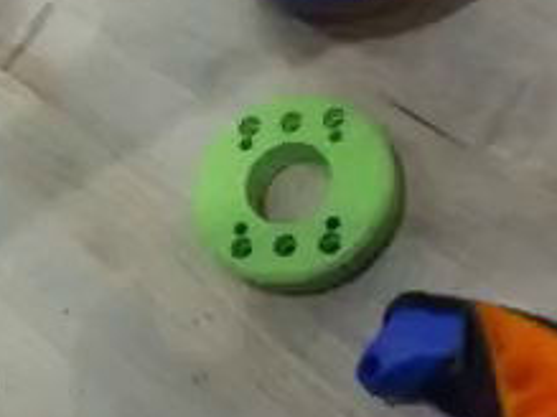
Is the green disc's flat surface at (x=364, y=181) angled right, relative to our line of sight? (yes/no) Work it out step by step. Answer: Normal (right, down, forward): [-0.28, -0.38, -0.88]
Result: No.
